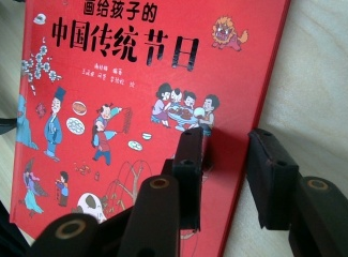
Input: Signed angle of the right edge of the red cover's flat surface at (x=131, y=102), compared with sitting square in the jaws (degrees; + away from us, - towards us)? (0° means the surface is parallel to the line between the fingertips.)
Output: -22
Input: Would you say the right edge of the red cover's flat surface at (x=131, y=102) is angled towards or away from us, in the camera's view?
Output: towards
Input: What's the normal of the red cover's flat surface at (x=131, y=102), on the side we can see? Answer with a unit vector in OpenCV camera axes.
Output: [-0.48, 0.09, -0.87]
